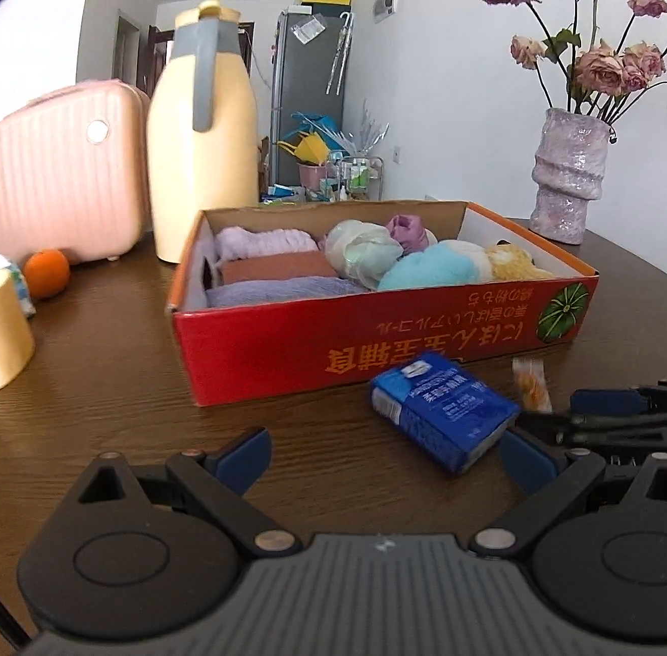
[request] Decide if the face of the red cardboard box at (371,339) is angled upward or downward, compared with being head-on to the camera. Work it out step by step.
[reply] Normal (right, down, forward): [0.25, 0.58, -0.78]
Result: down
